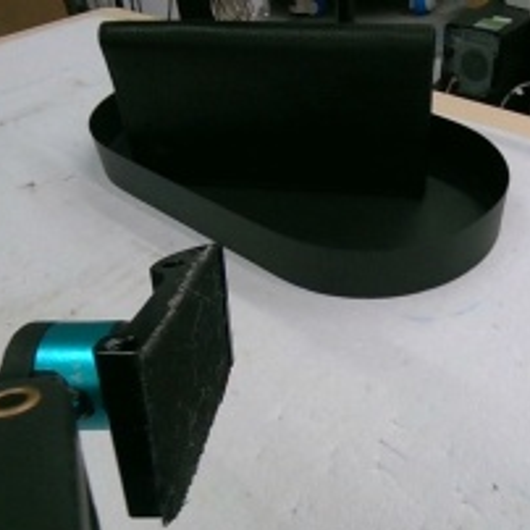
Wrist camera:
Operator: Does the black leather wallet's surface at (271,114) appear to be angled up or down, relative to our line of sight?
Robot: Down.
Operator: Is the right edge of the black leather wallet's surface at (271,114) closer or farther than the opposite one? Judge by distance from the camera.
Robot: Closer.
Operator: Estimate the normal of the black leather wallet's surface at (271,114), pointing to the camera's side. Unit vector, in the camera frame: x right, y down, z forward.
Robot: (-0.27, 0.58, -0.77)
